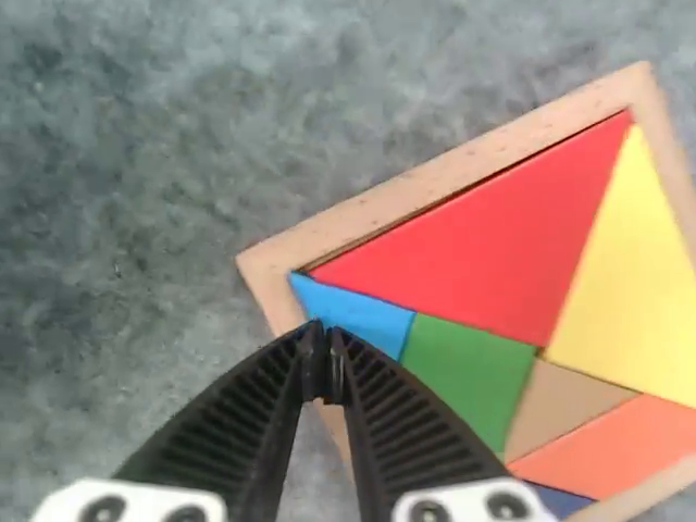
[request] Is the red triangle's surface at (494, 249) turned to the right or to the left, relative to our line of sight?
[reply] right
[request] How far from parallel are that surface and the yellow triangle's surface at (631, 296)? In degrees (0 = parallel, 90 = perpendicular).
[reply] 1 deg
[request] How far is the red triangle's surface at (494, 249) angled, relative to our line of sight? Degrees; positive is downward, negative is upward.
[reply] 7
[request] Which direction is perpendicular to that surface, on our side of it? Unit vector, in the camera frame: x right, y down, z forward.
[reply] (0.11, 0.13, -0.98)
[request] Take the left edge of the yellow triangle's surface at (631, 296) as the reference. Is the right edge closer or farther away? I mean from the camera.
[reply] farther away
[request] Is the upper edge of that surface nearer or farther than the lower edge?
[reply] nearer
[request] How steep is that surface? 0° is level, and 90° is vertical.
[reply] 2 deg
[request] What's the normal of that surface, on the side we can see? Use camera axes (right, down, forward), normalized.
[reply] (0.12, 0.14, -0.98)
